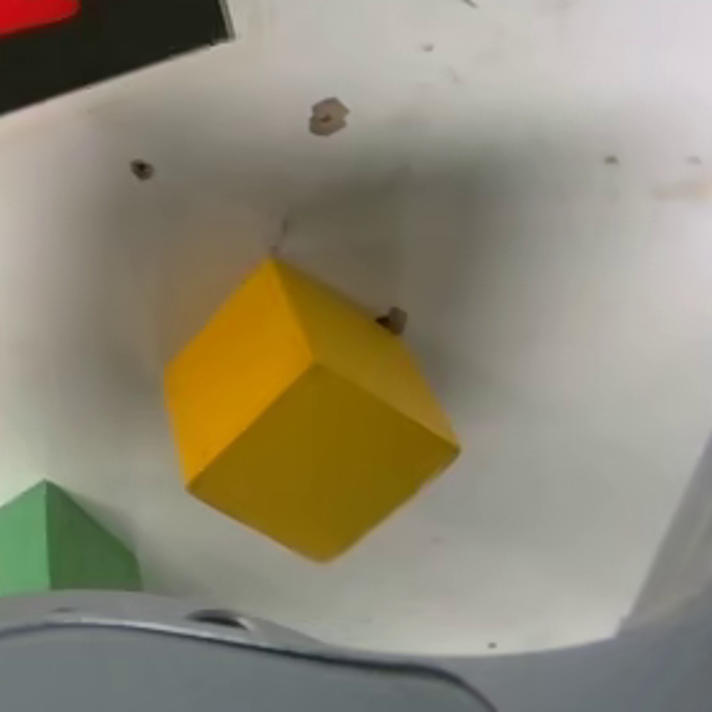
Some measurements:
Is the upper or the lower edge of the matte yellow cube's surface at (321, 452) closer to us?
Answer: The upper edge.
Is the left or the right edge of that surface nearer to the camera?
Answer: The left edge.
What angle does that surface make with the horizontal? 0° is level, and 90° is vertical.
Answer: 1 degree.
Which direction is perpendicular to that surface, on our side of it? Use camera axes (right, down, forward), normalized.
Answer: x=0.27, y=0.56, z=-0.78
